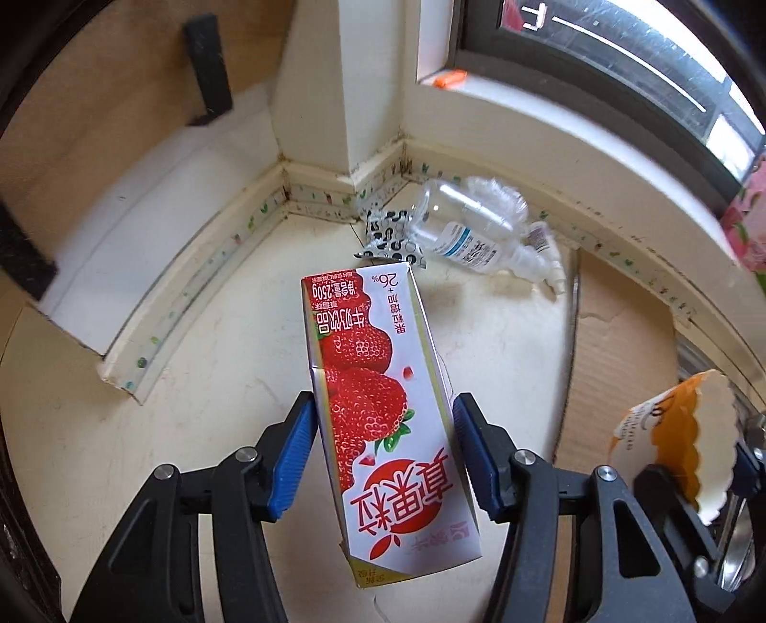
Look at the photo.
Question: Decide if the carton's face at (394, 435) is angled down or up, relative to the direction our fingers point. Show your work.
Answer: Normal (right, down, forward): (0.05, -0.49, -0.87)
Fingers: (-0.01, -0.22, 0.98)
Result: Up

